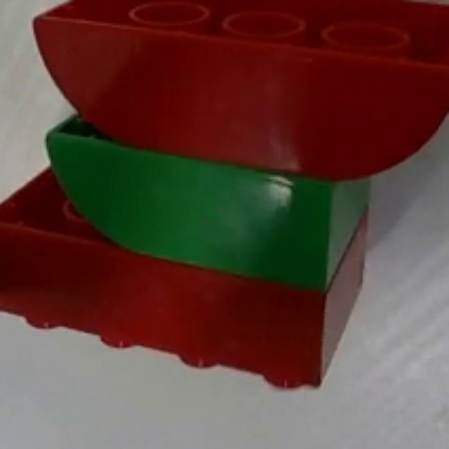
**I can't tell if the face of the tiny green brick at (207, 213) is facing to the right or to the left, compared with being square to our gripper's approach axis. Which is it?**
to the left

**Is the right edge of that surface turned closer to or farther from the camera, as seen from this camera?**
closer to the camera

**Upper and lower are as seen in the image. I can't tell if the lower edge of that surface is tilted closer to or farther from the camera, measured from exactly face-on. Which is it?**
farther from the camera

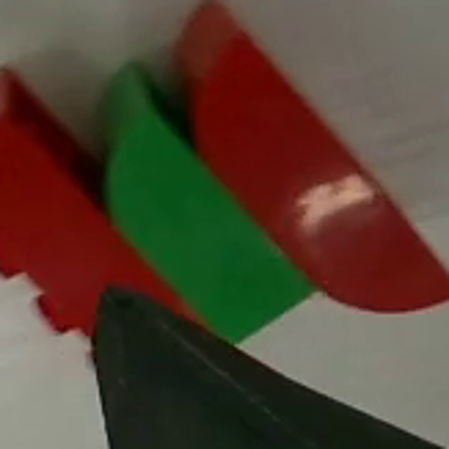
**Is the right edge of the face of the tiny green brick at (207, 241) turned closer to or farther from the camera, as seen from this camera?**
farther from the camera

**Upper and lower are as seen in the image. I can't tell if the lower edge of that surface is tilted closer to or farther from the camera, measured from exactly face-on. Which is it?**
farther from the camera

